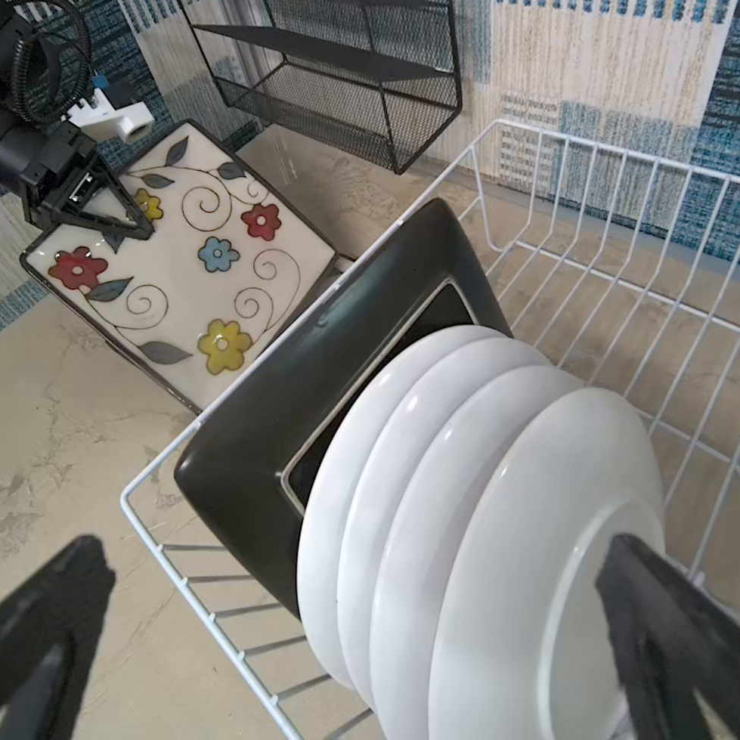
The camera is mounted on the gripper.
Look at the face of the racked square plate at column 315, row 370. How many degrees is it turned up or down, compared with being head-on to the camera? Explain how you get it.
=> Normal (right, down, forward): [0.34, -0.07, -0.94]
Result: Up by 4°
